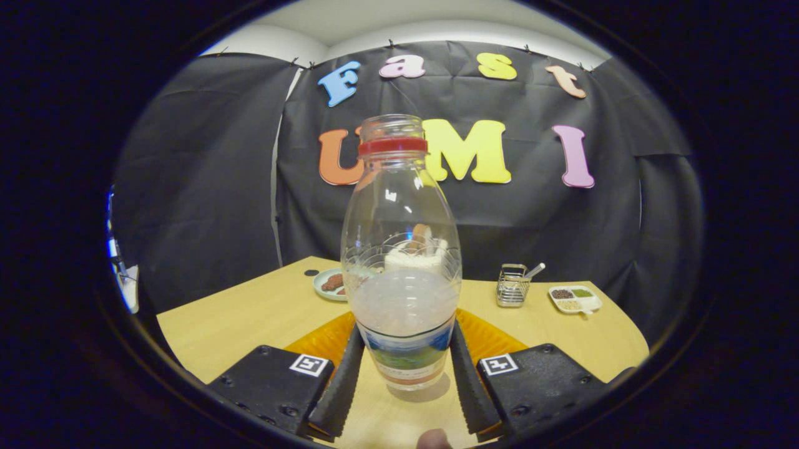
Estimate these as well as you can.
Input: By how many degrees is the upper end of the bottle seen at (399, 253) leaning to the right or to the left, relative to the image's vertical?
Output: 2° to the left.
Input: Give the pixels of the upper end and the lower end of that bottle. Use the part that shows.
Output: (396, 114) and (405, 390)
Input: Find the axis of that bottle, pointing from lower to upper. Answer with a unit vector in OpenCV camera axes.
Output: x=-0.03, y=-1.00, z=-0.01
